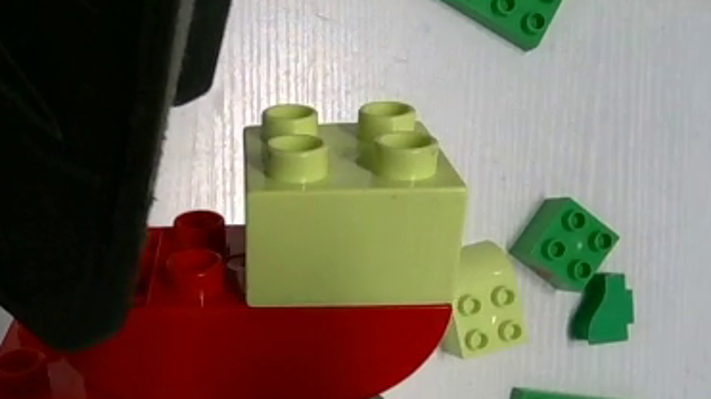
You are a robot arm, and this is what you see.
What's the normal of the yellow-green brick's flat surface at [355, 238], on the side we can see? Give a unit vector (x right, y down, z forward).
(0.15, 0.38, -0.91)
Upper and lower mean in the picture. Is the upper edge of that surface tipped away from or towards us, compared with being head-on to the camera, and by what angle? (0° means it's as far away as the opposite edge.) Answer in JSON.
{"direction": "towards", "degrees": 26}
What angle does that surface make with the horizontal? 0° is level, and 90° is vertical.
26°
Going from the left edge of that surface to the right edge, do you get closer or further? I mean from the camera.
Further
